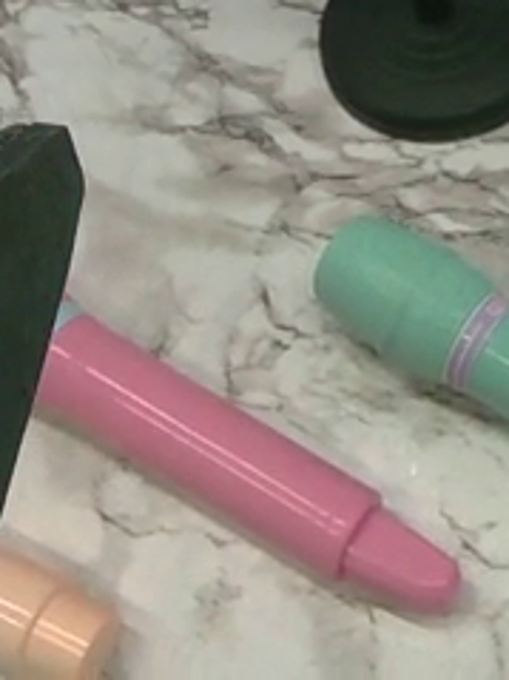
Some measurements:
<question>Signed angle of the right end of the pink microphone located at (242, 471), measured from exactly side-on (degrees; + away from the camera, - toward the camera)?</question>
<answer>-19</answer>
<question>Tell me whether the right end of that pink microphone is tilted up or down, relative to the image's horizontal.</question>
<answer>Down</answer>
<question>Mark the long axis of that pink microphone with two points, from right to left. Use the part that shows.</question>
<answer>(455, 601) and (35, 344)</answer>
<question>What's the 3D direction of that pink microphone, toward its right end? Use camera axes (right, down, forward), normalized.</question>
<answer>[0.82, 0.46, -0.35]</answer>
